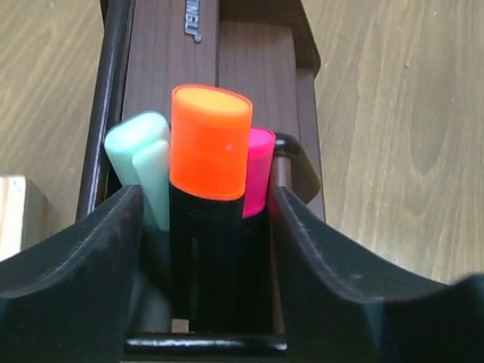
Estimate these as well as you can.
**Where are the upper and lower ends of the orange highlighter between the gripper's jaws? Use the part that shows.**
(210, 85) and (204, 331)

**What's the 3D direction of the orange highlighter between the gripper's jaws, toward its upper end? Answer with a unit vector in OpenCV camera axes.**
(0.06, -0.86, -0.51)

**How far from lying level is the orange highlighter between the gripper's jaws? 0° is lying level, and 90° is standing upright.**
51°

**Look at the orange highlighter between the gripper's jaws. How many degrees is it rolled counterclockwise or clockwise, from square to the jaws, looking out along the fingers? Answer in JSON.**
{"direction": "clockwise", "degrees": 3}

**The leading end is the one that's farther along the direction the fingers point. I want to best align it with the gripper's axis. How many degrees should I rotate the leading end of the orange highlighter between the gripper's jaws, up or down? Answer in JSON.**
{"turn": "down", "degrees": 66}

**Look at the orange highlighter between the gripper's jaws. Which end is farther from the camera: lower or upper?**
the lower end

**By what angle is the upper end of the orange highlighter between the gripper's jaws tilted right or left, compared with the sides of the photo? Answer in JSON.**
{"direction": "right", "degrees": 1}

